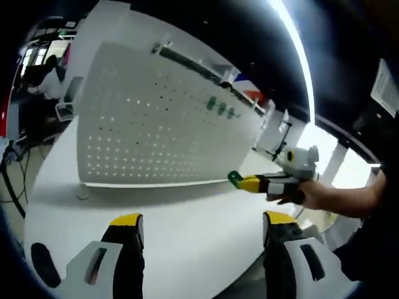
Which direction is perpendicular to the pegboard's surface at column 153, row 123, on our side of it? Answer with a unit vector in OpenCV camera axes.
x=0.54, y=0.48, z=-0.69
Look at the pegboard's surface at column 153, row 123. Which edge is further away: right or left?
Right.
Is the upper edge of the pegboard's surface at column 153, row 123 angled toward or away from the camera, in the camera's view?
Toward.
